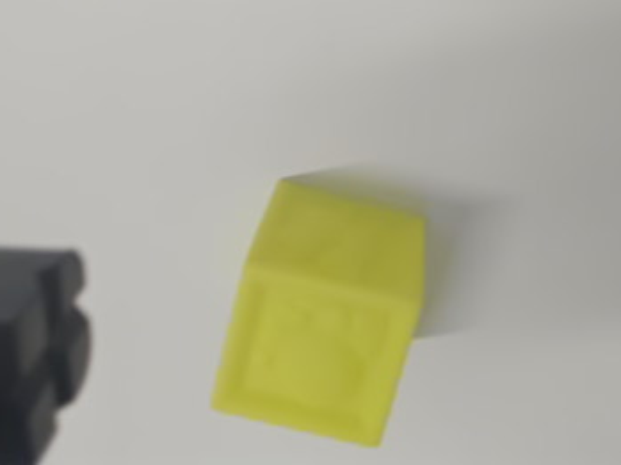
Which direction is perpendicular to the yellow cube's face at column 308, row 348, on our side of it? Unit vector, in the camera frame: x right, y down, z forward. (-0.10, 0.48, -0.87)
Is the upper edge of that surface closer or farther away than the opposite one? Closer.
